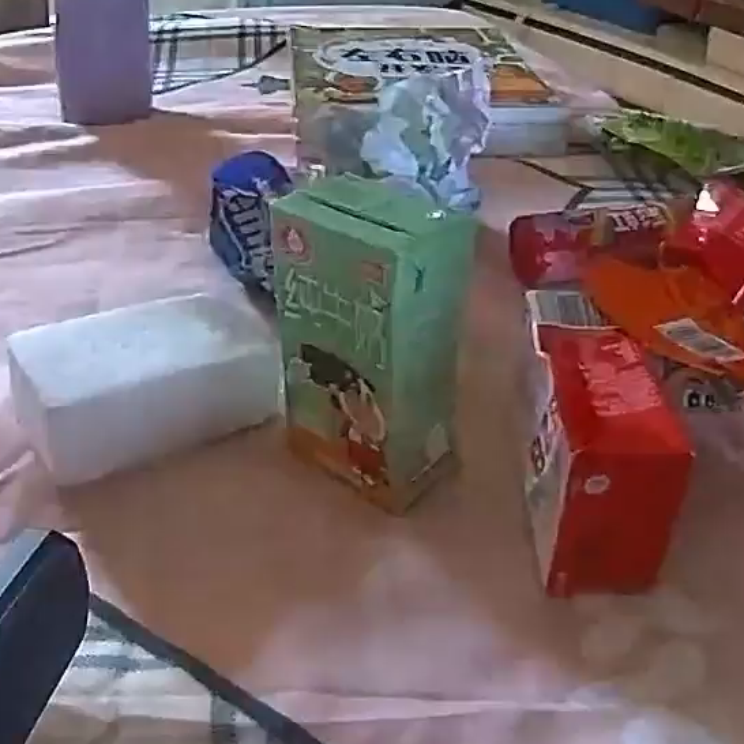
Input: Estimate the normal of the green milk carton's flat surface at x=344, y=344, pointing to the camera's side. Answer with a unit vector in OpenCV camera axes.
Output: x=-0.66, y=0.44, z=-0.61
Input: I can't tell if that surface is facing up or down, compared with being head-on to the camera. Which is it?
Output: Down.
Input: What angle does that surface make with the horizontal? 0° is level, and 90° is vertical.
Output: 90 deg.
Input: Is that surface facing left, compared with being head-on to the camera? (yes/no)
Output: Yes.
